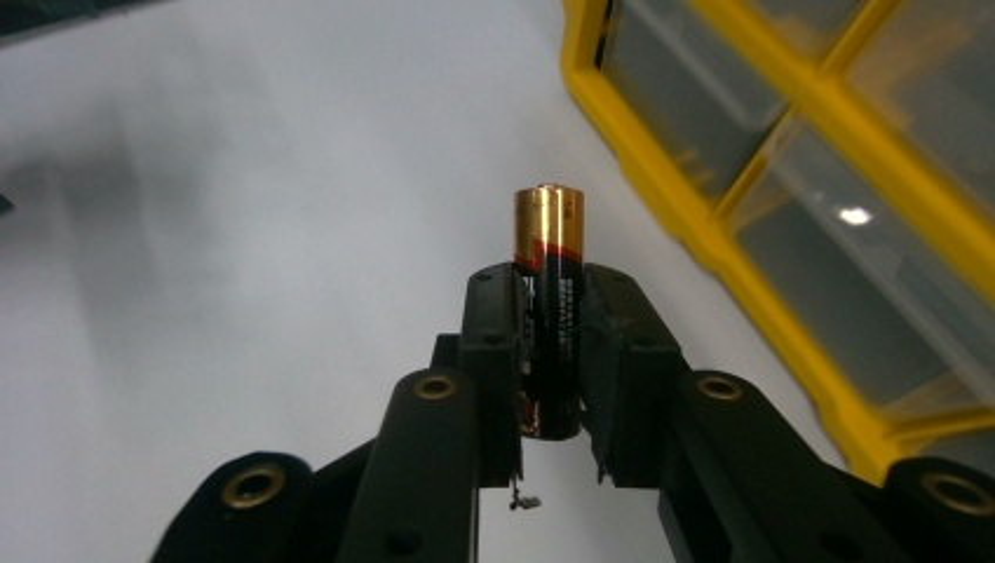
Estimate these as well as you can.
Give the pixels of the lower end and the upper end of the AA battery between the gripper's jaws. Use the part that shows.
(550, 439) and (552, 186)
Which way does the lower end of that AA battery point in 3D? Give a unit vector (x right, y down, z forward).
[-0.01, 1.00, -0.02]
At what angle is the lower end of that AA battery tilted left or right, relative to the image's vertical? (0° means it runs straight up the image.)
left by 1 deg
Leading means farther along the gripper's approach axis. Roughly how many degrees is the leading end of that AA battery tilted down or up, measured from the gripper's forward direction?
up by 71 deg
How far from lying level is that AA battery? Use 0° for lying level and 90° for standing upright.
23 deg
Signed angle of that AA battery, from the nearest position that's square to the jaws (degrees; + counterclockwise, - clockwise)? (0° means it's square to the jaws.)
0
